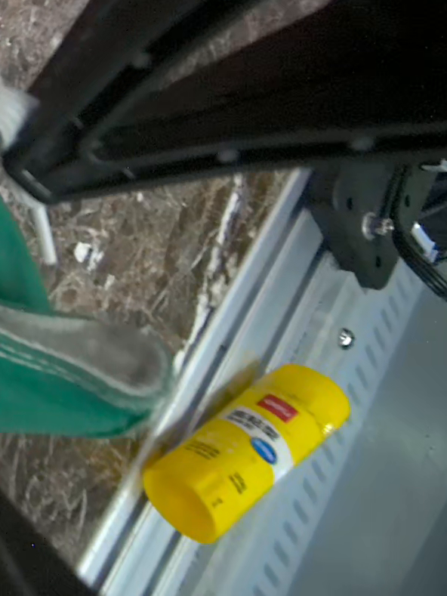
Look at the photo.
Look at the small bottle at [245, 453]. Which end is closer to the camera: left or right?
Left.

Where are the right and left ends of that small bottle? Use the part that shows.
[329, 379] and [168, 521]

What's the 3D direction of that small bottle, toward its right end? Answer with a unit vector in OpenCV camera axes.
(0.47, -0.44, 0.77)

